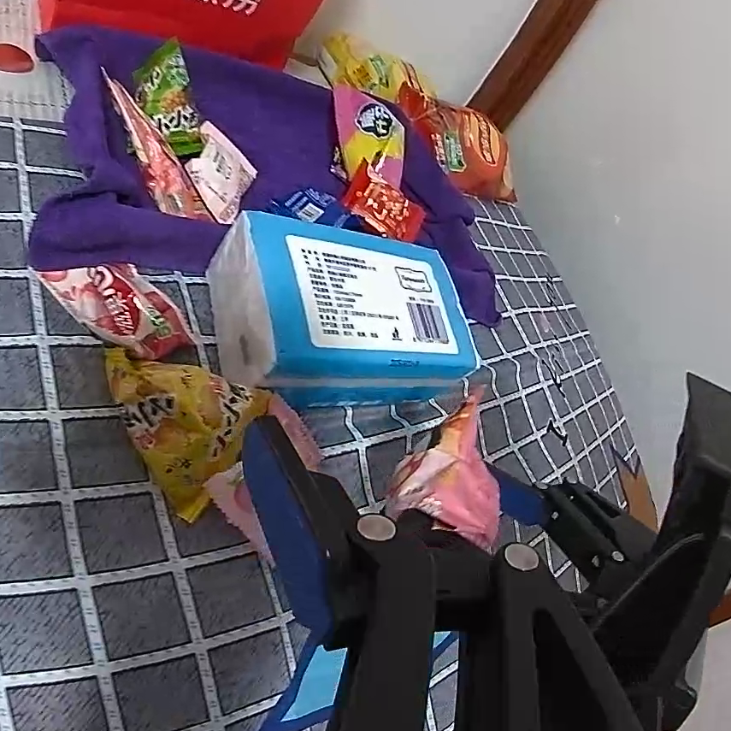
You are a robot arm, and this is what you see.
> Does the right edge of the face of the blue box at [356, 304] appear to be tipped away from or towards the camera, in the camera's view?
away
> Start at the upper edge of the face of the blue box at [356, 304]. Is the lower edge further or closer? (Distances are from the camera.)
closer
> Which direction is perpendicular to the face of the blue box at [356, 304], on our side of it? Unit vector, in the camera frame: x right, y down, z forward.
[0.62, -0.39, -0.68]
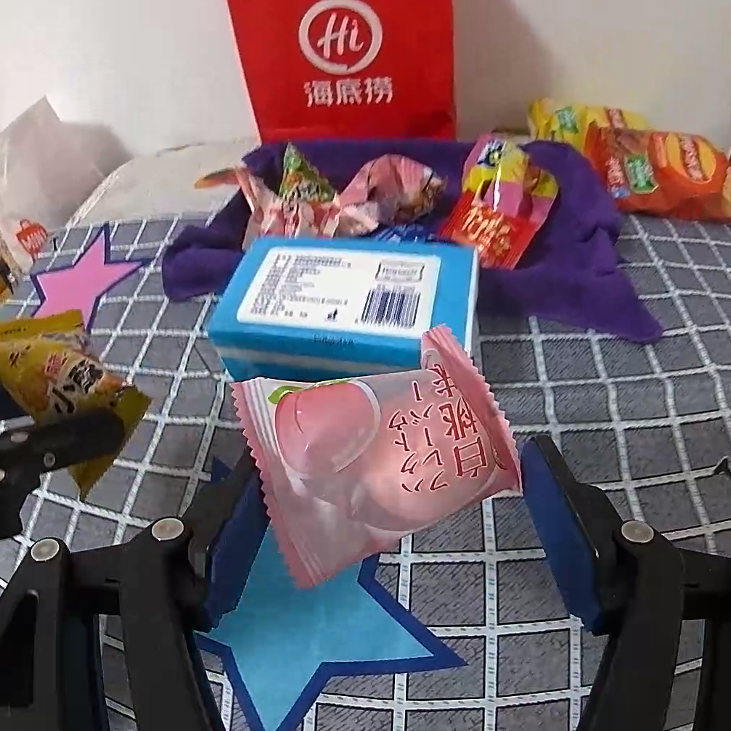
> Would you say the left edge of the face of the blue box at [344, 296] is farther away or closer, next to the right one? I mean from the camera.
farther away
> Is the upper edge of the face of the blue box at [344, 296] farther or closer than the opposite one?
farther
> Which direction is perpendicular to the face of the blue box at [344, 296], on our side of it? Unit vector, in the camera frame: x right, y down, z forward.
[-0.13, -0.56, -0.82]
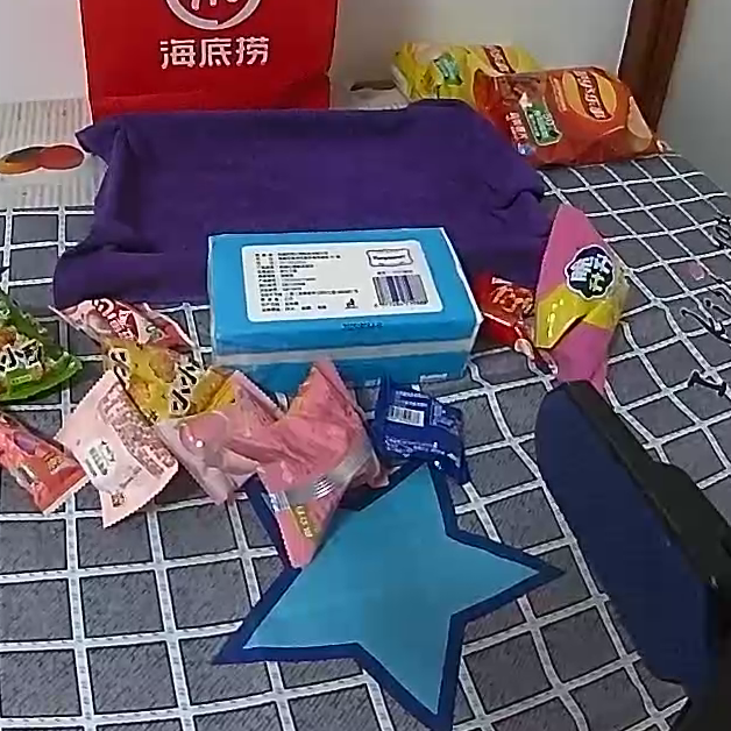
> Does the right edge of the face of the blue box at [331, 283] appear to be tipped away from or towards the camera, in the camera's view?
away
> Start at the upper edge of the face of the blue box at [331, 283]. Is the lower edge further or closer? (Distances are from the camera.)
closer
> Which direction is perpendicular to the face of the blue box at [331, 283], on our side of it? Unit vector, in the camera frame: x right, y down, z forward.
[0.14, -0.62, -0.78]
